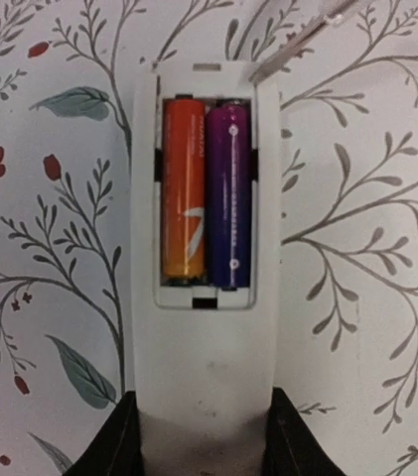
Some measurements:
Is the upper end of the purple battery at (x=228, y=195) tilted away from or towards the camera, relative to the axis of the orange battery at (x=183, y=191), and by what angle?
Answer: 0°.
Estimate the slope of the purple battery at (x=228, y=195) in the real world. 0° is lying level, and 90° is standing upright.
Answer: 2°.
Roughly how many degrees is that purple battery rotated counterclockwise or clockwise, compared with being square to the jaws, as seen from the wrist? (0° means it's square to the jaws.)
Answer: 0°.
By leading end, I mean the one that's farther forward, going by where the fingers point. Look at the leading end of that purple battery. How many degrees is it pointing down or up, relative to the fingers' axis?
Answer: 67° up.
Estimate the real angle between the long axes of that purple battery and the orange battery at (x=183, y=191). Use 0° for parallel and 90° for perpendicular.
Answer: 1°.
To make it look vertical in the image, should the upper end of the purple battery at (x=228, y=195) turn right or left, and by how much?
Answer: Turn it 1° right.
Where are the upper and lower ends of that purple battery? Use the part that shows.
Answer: (x=226, y=102) and (x=229, y=289)
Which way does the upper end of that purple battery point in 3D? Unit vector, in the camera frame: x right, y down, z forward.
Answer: (-0.01, -1.00, -0.06)
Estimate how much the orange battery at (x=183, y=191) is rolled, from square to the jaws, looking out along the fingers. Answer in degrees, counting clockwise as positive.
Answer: 0
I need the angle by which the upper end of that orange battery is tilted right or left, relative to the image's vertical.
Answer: 0°.
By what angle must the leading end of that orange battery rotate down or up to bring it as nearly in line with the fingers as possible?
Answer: Turn it 67° down.
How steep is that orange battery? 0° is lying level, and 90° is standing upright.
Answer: 2°.
